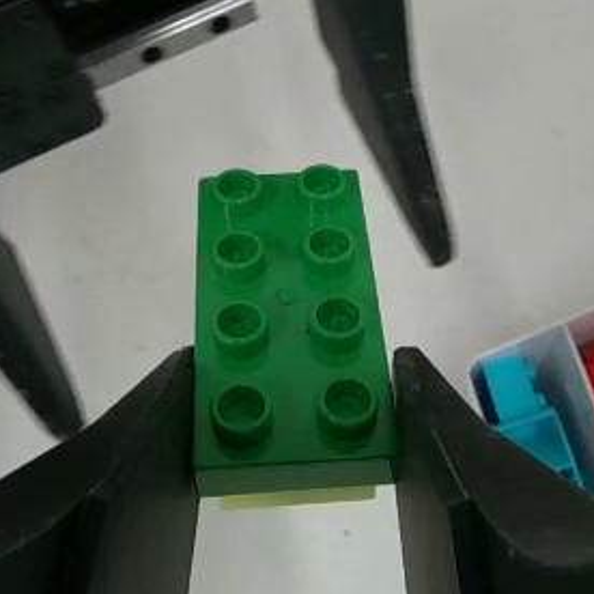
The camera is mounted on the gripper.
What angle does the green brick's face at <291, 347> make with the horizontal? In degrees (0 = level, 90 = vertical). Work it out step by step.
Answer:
Normal (right, down, forward): x=-0.06, y=-0.63, z=-0.77
Up: x=-0.16, y=-0.41, z=-0.90
Result: 16°.
